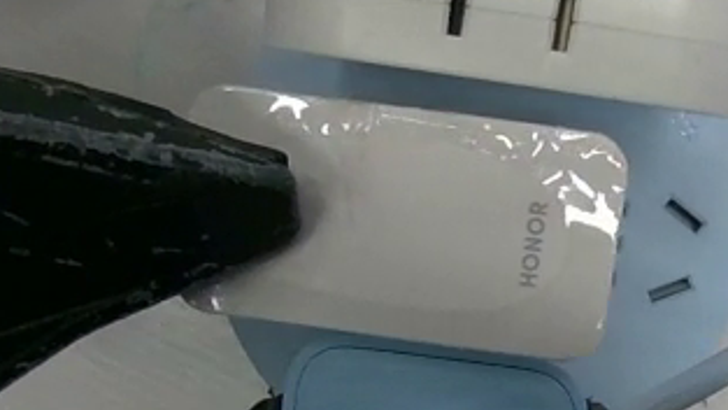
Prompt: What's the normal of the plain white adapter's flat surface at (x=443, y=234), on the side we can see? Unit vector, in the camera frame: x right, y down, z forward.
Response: x=-0.12, y=-0.03, z=-0.99

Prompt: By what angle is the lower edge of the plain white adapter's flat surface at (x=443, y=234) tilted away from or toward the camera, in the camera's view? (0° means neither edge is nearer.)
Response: 0°

